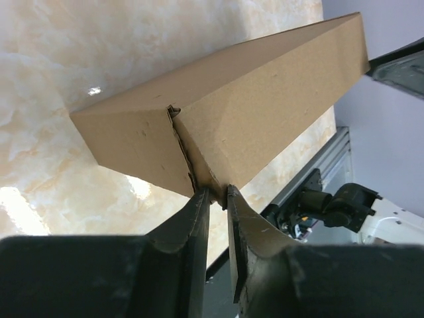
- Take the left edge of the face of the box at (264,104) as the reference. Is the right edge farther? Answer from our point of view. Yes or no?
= Yes.
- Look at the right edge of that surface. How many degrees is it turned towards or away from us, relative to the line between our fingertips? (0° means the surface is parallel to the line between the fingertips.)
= Away by 42 deg.
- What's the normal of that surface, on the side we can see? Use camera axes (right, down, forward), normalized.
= (0.65, 0.04, -0.76)
